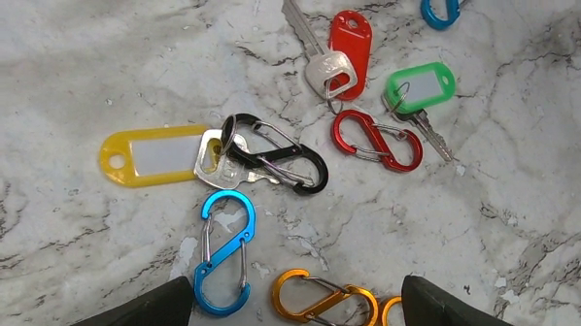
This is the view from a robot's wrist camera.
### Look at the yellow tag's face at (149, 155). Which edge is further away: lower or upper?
upper

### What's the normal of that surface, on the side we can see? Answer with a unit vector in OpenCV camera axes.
x=0.28, y=-0.26, z=-0.93

